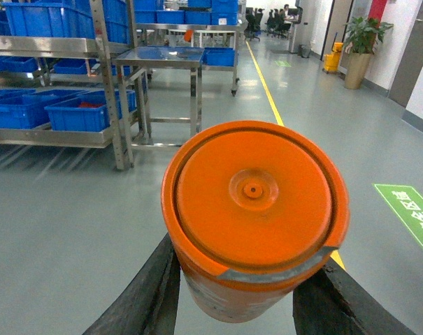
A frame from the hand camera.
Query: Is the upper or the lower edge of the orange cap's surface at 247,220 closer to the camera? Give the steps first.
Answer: Normal (right, down, forward): (0.01, -0.36, -0.93)
Result: lower
